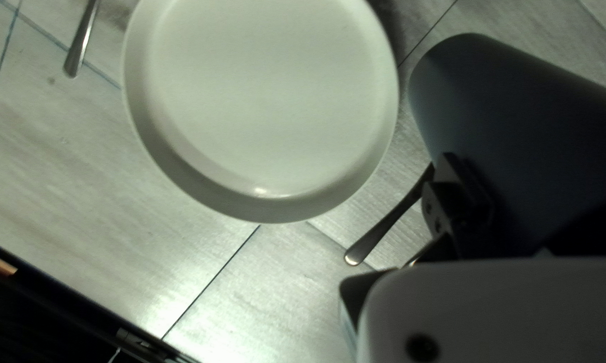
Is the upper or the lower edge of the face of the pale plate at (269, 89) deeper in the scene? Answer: The lower edge
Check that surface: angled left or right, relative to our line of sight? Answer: Left
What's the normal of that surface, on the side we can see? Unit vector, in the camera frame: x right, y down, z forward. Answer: x=-0.14, y=0.47, z=-0.87
